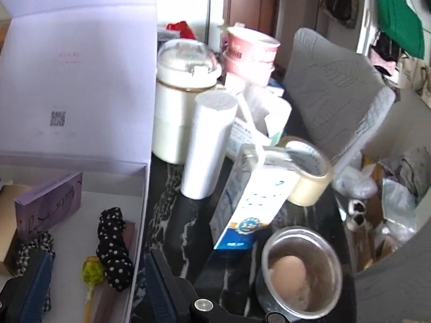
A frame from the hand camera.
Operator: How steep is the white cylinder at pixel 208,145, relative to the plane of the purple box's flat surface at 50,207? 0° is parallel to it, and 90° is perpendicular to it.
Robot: 2°
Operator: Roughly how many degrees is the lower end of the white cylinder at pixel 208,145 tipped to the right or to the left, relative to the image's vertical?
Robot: 11° left
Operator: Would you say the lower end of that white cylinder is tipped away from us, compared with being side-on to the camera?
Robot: yep
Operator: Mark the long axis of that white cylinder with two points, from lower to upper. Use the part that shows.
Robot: 196,200 and 216,89
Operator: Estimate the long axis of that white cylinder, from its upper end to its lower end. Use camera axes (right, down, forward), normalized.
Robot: (-0.20, 0.77, 0.61)
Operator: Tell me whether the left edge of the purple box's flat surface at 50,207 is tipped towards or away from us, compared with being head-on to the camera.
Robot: towards
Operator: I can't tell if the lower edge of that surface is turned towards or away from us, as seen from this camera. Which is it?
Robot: away
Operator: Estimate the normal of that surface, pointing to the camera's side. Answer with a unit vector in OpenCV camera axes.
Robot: (0.93, 0.35, -0.07)
